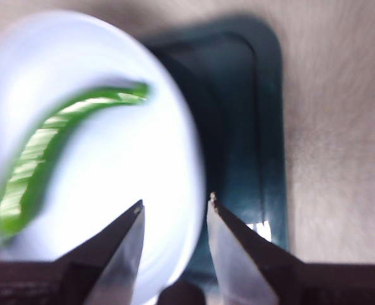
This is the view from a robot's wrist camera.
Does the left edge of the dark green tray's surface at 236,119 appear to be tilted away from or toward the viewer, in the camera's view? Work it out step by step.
Normal (right, down, forward): [-0.42, 0.12, -0.90]
Result: away from the viewer
